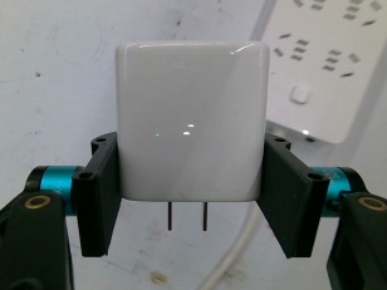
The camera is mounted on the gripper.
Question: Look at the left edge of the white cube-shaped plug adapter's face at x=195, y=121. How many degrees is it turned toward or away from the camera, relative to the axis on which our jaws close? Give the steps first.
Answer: Normal (right, down, forward): x=0.08, y=0.19, z=-0.98
Line between the fingertips: x=0.99, y=0.00, z=0.11
Result: 2° away

